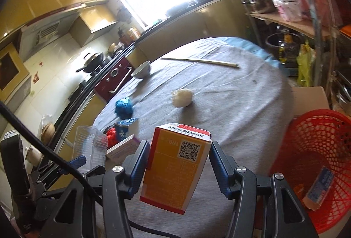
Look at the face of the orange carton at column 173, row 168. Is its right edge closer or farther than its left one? Closer
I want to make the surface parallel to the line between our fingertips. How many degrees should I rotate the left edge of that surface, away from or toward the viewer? Turn it toward the viewer by 9°
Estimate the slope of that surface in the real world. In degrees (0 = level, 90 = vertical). 48°
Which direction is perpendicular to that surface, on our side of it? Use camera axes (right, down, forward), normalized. x=-0.18, y=0.03, z=-0.98
